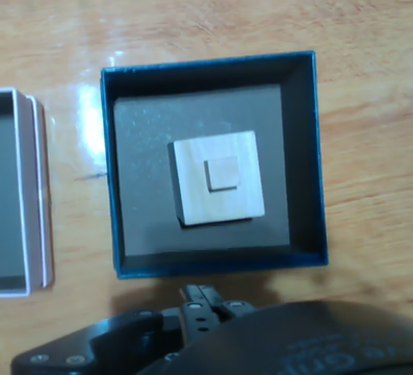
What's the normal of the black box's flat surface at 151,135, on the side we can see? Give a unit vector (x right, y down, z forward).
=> [0.15, 0.04, -0.99]
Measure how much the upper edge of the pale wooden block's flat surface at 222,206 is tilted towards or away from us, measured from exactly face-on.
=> 5 degrees towards
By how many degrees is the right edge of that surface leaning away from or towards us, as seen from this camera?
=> 9 degrees away
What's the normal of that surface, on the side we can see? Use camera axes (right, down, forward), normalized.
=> [0.13, 0.04, -0.99]
